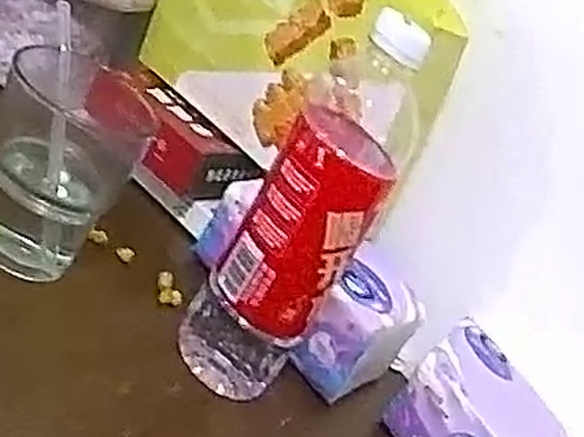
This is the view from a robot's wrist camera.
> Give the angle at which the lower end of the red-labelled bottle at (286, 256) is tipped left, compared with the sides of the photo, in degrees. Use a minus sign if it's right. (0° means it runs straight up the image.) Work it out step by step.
Ends: lower (206, 385); upper (358, 122)
Result: 30
